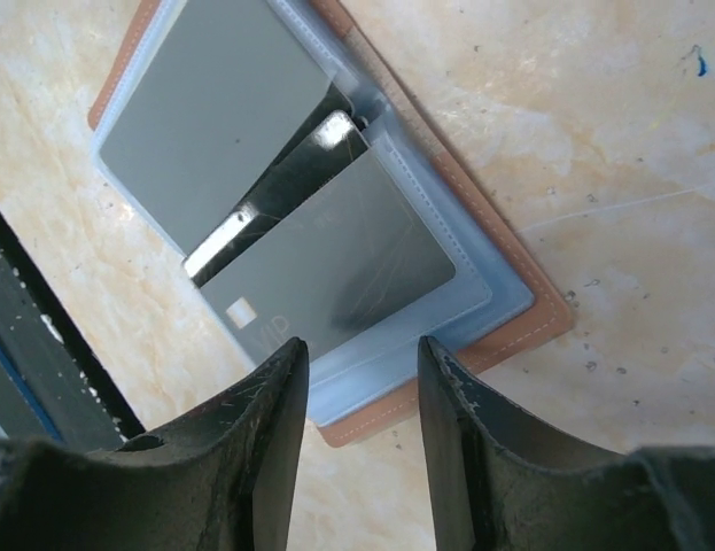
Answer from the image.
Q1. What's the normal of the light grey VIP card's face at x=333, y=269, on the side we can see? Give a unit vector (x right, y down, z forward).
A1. x=-0.39, y=0.37, z=-0.85

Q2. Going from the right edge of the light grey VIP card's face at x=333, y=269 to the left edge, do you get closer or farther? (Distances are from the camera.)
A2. farther

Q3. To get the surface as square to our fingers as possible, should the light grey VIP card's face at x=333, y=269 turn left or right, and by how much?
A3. turn it right by 24 deg

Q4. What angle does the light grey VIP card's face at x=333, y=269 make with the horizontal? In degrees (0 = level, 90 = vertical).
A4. 6 deg

